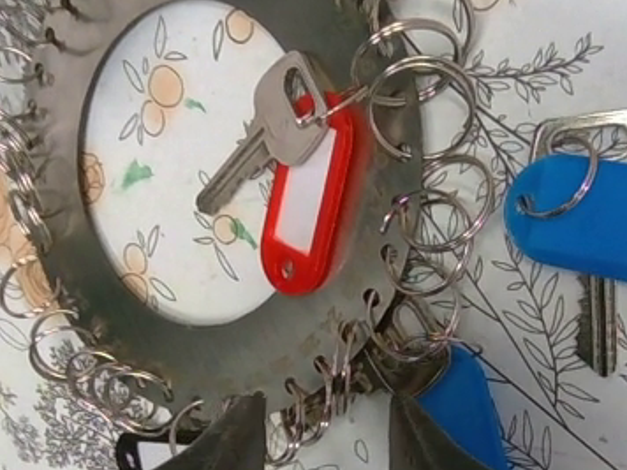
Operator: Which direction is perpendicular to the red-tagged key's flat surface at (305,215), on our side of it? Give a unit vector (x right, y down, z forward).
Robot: [-0.65, 0.03, -0.76]
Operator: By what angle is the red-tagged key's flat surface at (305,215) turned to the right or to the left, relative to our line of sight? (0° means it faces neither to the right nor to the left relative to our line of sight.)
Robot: 41 deg to the left
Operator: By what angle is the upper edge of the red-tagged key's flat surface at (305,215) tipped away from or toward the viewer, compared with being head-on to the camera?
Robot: 0 deg
